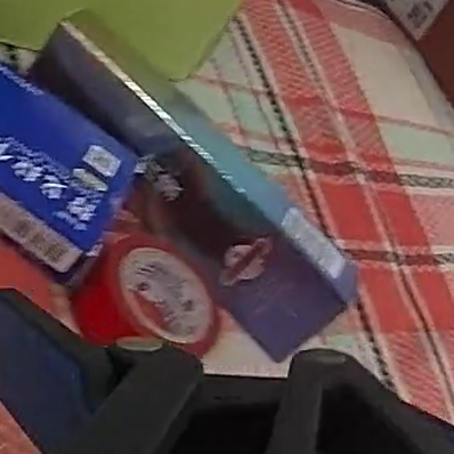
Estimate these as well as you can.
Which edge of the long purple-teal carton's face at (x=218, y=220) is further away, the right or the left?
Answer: the left edge
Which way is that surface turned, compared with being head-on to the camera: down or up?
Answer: down
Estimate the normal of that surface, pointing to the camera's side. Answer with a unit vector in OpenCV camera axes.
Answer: [-0.27, 0.40, -0.87]
